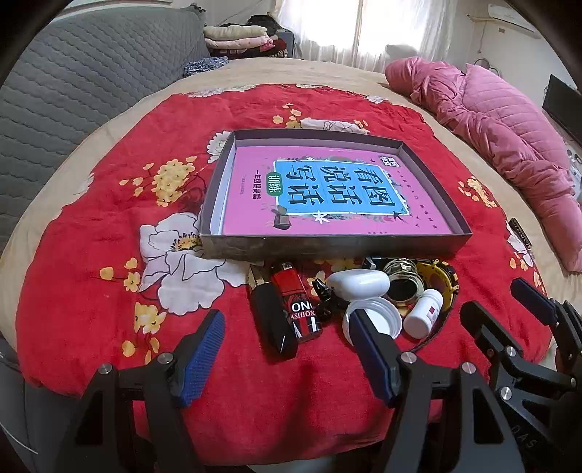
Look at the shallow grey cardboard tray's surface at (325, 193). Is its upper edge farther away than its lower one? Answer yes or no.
yes

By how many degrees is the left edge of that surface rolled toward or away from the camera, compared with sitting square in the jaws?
toward the camera by 2 degrees

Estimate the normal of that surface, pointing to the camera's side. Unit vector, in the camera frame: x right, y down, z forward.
x=0.06, y=-0.64, z=-0.77

